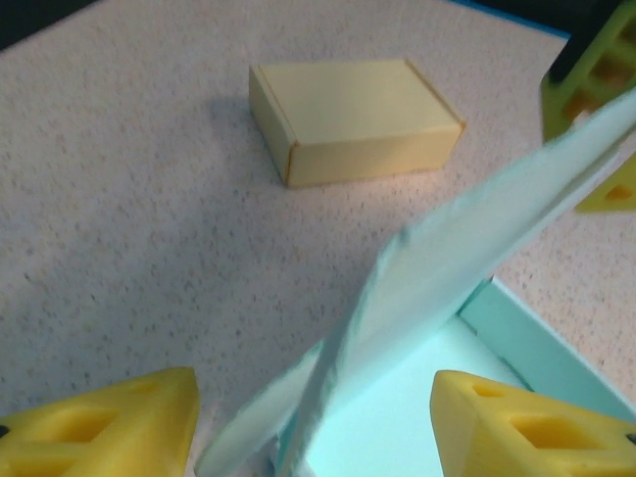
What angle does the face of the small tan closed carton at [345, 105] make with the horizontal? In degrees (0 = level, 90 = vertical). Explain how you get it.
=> Normal (right, down, forward): x=0.18, y=-0.59, z=-0.78
Up: x=0.17, y=-0.60, z=-0.78
Result: 1°.
